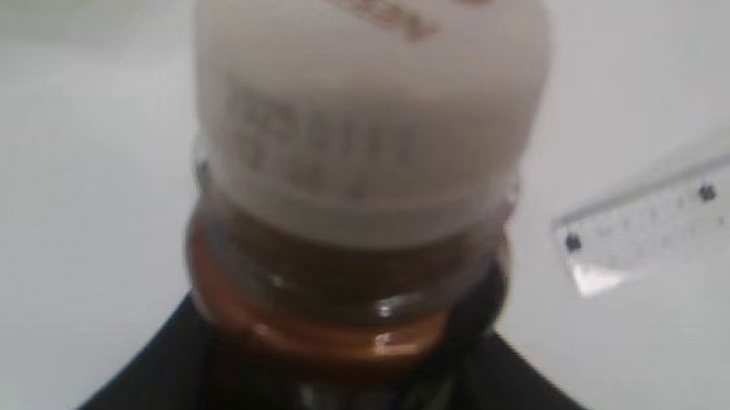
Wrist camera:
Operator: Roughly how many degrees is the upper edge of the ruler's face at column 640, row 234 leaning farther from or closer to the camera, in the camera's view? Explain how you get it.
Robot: Normal (right, down, forward): x=0.01, y=0.02, z=-1.00
Result: 4 deg closer.
